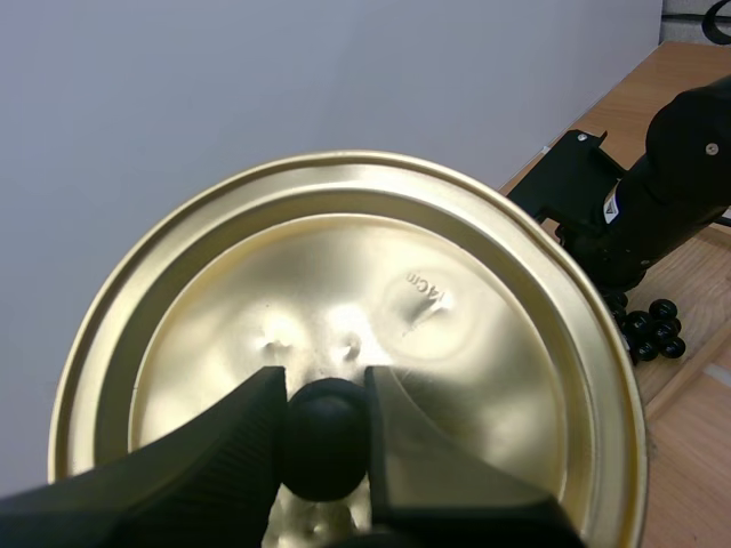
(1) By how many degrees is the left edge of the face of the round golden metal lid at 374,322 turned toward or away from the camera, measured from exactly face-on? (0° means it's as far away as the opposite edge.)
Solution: 5 deg away from the camera
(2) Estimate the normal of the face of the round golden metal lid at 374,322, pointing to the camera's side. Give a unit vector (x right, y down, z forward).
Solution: [-0.11, -0.15, -0.98]
